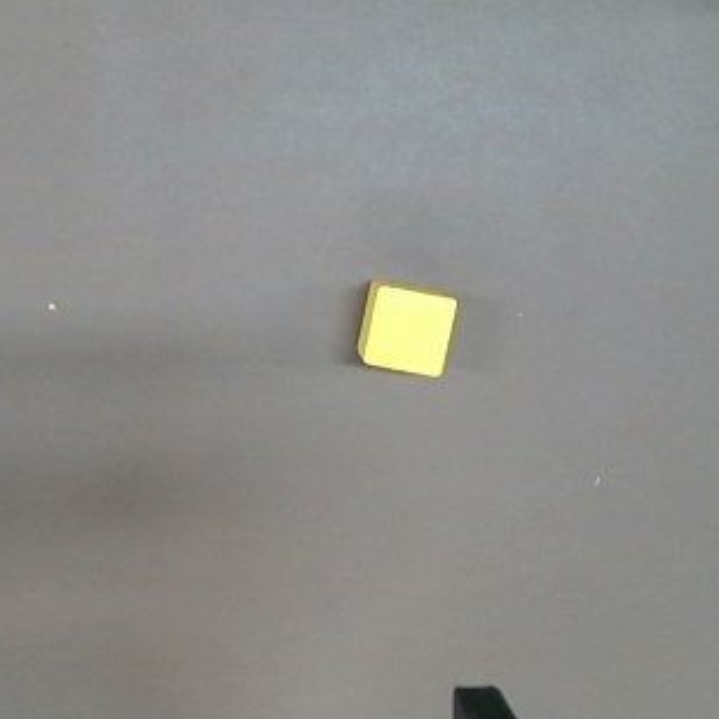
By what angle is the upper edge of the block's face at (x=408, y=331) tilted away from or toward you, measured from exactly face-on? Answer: 5° toward
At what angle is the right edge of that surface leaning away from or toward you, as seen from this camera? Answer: 6° away
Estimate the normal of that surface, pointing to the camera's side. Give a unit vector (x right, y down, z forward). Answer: x=0.05, y=0.12, z=-0.99
